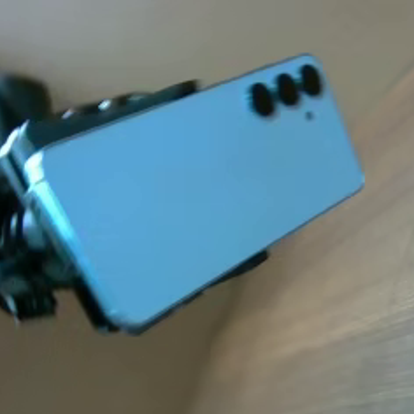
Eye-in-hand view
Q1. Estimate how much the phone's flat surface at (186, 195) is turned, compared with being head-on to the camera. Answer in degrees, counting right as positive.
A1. 26

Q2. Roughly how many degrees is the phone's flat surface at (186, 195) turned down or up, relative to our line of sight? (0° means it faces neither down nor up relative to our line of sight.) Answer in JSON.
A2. {"direction": "up", "degrees": 15}

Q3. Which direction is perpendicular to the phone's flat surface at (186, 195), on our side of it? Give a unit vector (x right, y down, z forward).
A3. x=0.46, y=-0.21, z=-0.86

